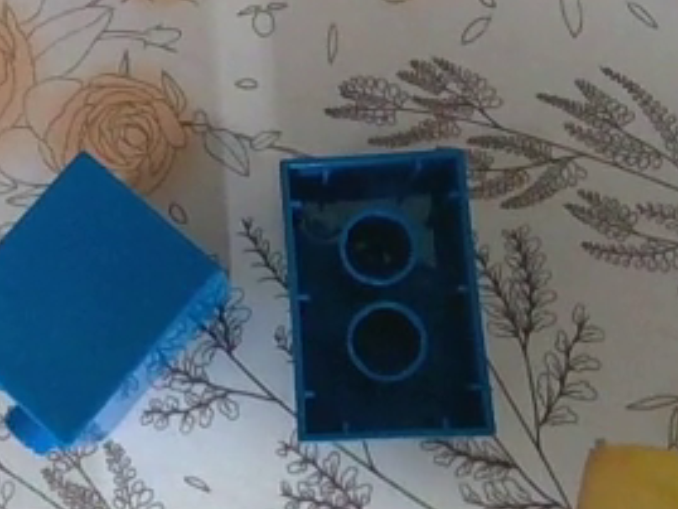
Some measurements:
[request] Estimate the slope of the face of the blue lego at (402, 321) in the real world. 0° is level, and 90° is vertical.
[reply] 3 degrees.
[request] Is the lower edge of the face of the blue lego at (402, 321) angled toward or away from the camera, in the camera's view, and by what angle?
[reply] 5 degrees toward the camera.
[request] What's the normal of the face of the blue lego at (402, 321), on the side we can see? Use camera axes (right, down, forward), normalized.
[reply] x=-0.02, y=-0.15, z=-0.99
